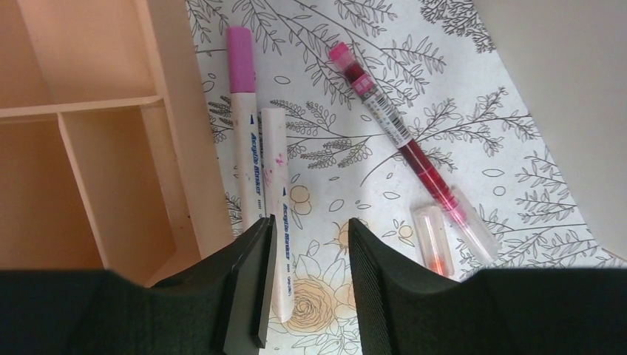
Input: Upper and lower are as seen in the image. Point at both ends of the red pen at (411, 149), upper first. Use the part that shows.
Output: (333, 48) and (494, 260)
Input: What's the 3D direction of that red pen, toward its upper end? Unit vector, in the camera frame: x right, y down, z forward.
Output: (-0.64, -0.75, -0.17)
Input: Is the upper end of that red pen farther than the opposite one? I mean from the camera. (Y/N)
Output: N
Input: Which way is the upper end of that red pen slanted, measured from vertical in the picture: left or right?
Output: left
